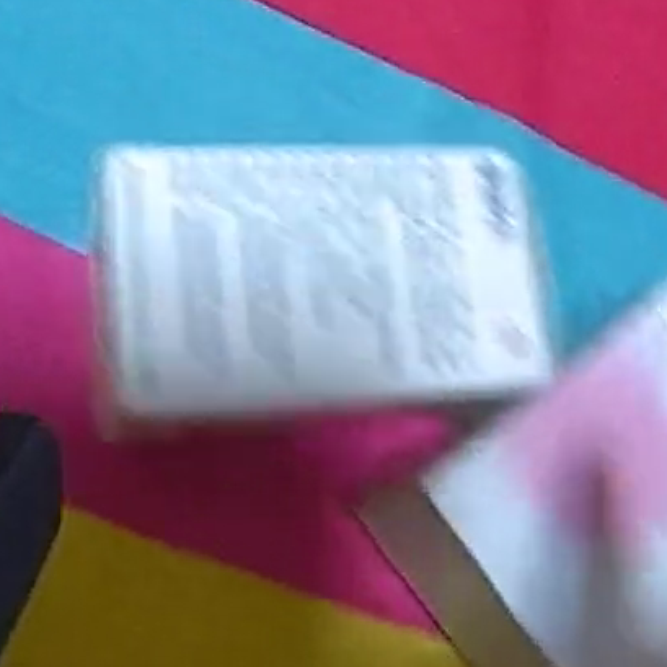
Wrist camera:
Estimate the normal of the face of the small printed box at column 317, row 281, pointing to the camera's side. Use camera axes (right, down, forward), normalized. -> x=0.29, y=-0.19, z=-0.94
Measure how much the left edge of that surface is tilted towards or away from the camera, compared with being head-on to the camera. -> Towards by 16°.
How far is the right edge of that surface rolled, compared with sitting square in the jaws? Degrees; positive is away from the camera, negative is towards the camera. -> 19
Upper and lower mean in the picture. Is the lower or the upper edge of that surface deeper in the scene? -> Upper.
